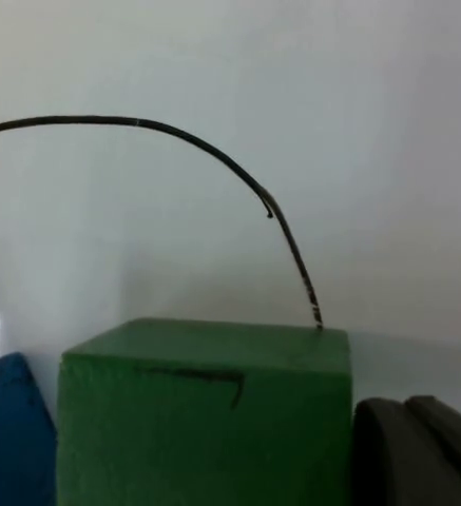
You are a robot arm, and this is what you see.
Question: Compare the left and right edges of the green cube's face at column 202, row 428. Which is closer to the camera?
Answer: right

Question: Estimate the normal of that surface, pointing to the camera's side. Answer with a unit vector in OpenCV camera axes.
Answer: x=-0.17, y=-0.14, z=-0.97

